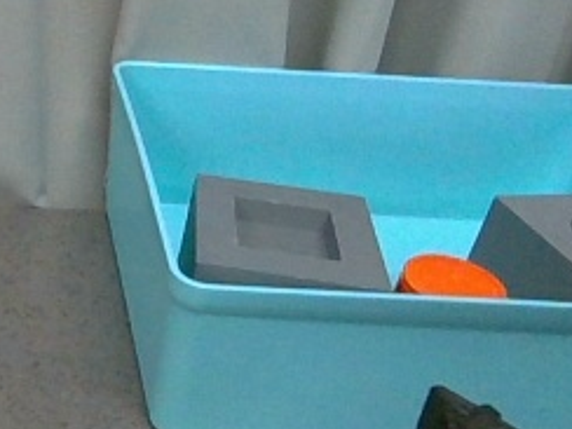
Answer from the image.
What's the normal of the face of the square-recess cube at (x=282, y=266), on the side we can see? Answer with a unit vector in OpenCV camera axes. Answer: x=0.23, y=-0.85, z=-0.47
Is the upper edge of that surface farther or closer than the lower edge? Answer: farther
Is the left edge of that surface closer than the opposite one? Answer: yes
